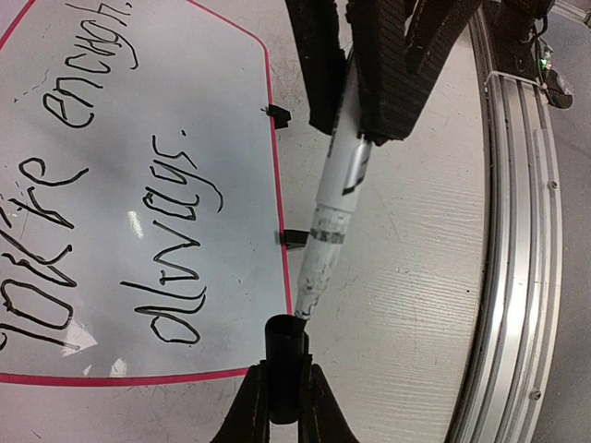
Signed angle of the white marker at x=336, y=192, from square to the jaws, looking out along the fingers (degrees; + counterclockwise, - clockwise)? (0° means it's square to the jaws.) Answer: -12
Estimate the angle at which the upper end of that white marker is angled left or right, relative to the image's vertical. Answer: Right by 12°.
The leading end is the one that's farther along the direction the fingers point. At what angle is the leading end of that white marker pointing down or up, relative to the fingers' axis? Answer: Up by 74°.
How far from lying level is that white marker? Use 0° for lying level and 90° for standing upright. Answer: 26°.
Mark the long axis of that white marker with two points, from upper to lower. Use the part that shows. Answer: x=362, y=63 and x=306, y=320
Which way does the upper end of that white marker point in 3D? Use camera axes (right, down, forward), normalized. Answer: (0.20, -0.96, -0.18)
